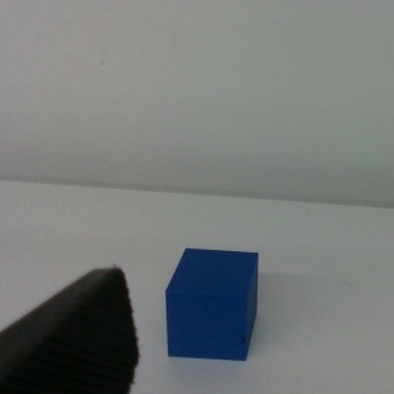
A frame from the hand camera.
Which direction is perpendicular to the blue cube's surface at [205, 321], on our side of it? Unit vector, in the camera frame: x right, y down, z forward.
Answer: x=-0.19, y=0.46, z=-0.87
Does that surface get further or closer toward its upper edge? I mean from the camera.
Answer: closer
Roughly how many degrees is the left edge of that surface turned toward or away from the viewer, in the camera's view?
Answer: 12° away from the viewer
